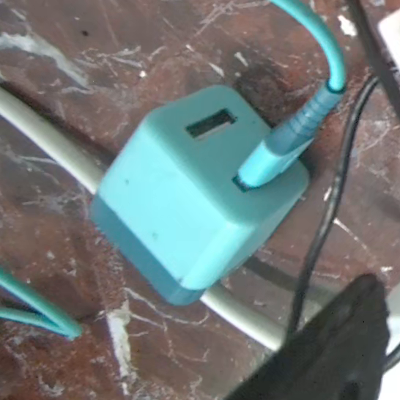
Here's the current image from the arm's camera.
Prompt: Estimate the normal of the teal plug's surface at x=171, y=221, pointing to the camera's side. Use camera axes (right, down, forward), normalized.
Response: (-0.72, 0.45, -0.53)

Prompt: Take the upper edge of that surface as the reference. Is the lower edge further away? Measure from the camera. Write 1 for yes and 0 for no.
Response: 1

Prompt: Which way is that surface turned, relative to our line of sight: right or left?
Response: Left

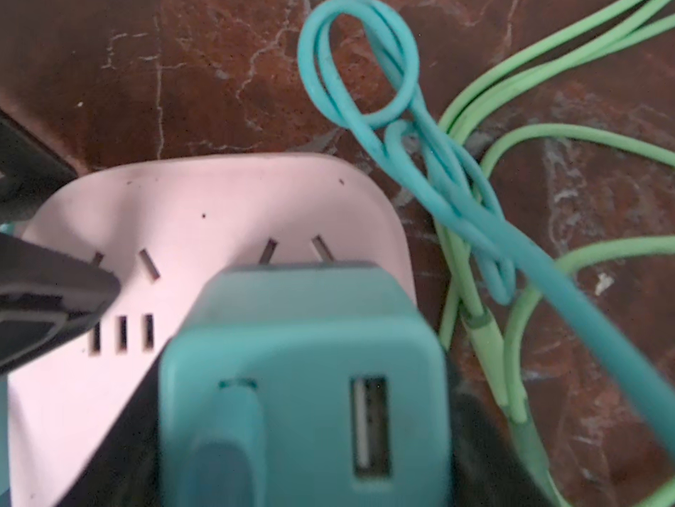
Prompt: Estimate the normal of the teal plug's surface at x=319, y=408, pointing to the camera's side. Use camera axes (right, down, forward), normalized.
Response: (0.08, 0.11, -0.99)

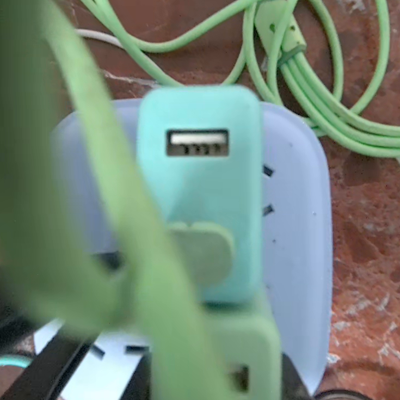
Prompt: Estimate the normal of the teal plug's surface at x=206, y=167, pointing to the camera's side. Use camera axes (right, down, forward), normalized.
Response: (-0.09, -0.02, -1.00)

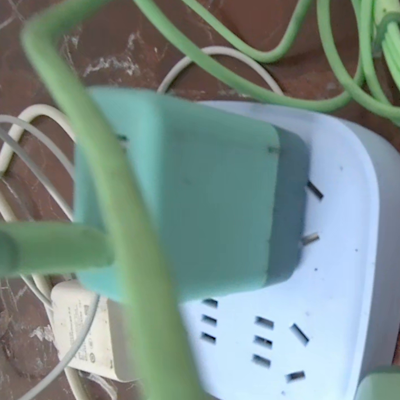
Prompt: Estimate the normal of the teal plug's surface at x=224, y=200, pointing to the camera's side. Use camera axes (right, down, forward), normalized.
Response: (0.63, 0.13, -0.77)

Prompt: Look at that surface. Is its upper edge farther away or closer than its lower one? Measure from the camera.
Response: Closer

